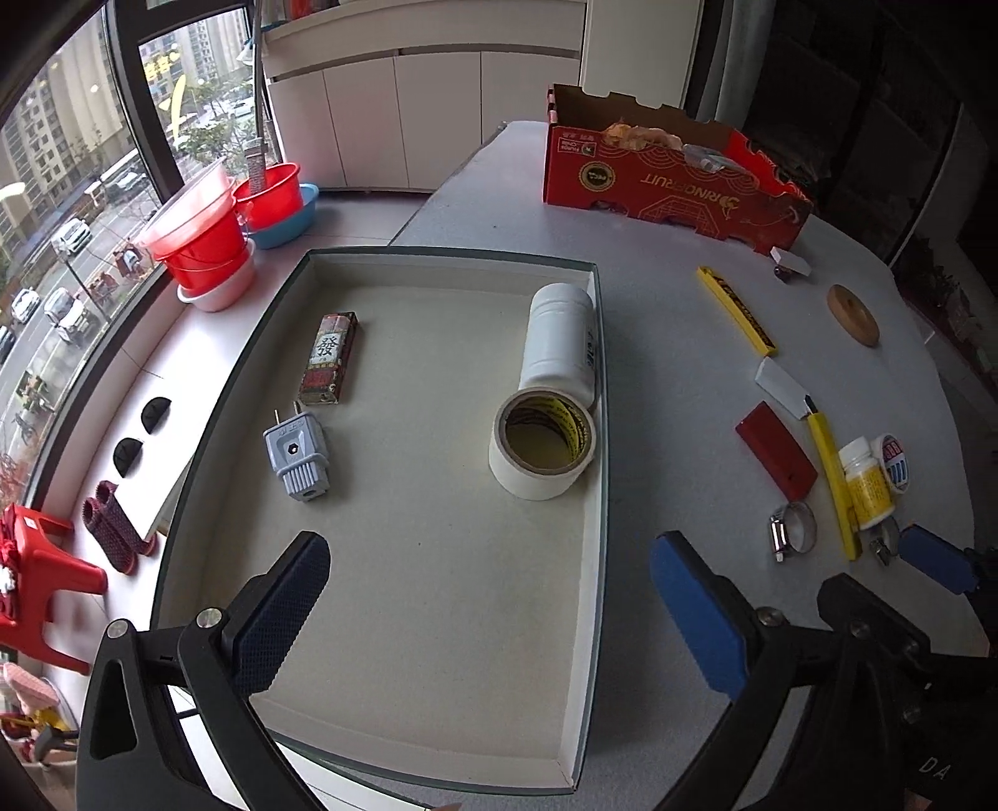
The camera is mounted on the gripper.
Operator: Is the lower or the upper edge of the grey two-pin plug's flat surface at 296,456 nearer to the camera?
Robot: Lower
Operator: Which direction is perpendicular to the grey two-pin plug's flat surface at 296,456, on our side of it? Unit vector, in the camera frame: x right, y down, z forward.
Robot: (0.07, -0.43, -0.90)
